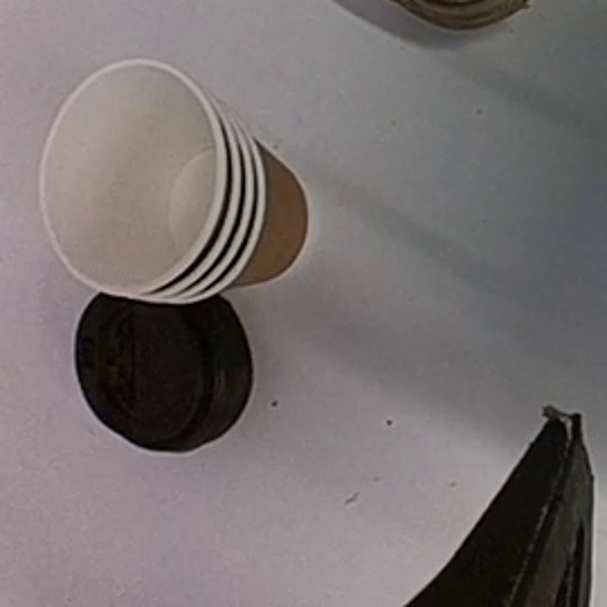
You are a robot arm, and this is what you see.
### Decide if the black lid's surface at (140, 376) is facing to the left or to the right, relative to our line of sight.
Left.

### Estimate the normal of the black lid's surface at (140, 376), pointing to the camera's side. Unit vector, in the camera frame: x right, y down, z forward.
x=-0.35, y=0.05, z=-0.94

